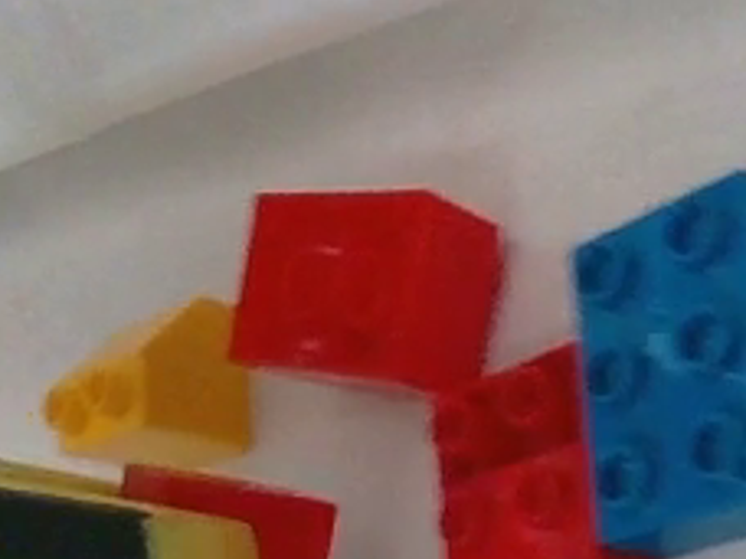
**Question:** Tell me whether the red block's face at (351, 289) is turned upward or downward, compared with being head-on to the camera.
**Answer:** Up.

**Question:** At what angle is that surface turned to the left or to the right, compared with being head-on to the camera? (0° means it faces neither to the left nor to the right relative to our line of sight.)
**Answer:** Left by 46 deg.

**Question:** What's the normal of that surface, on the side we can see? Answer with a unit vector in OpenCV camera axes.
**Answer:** (-0.69, -0.25, -0.68)

